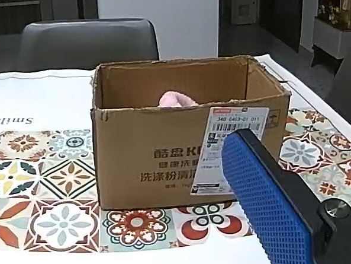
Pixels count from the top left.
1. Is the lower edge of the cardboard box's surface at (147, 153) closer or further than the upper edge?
Further
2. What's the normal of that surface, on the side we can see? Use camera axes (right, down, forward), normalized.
(0.15, 0.53, -0.84)
